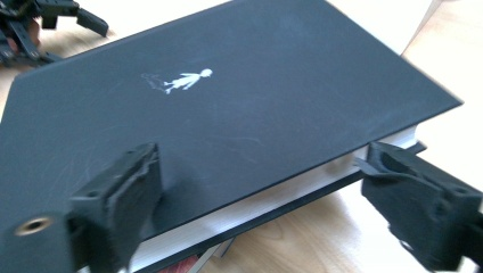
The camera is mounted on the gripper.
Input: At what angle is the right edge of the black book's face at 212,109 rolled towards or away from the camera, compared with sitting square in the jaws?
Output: 5° towards
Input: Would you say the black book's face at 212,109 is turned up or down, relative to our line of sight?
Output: up
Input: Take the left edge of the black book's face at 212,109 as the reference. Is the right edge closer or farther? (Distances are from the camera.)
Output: closer
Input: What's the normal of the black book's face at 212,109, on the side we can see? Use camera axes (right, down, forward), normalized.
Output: x=-0.08, y=-0.56, z=-0.83
